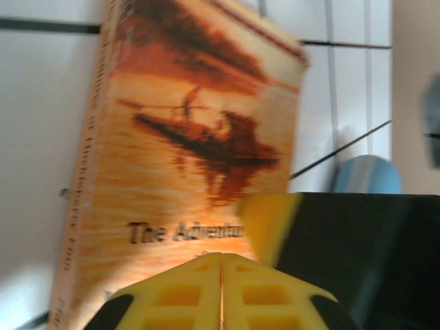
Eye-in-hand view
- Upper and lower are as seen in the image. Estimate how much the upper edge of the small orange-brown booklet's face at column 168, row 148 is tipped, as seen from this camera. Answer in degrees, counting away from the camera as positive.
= -2
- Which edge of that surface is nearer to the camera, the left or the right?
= left
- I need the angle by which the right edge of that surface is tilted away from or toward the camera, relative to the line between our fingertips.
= away by 40°
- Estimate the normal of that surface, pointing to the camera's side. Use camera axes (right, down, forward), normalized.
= [0.64, 0.07, -0.77]
